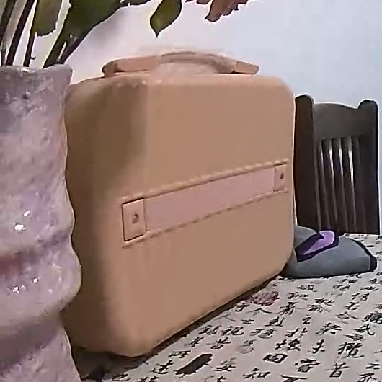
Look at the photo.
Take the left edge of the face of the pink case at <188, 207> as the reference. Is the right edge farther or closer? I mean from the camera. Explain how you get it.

Normal (right, down, forward): (0.74, 0.04, -0.67)
Result: farther

